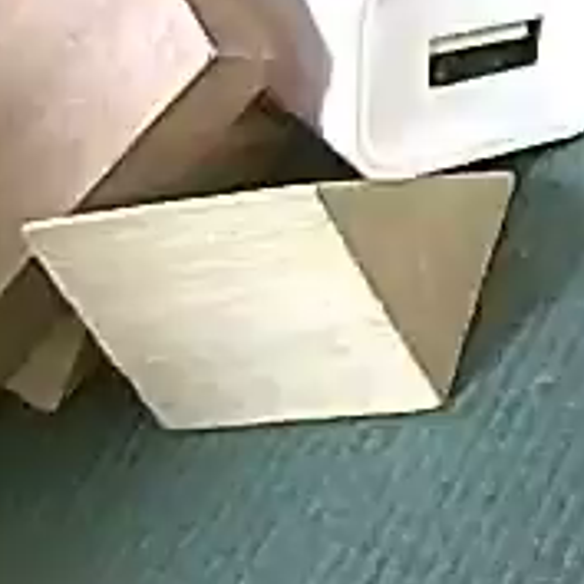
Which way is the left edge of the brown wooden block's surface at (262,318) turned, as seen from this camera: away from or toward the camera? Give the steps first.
Normal (right, down, forward): x=-0.31, y=0.66, z=-0.69
Result: away

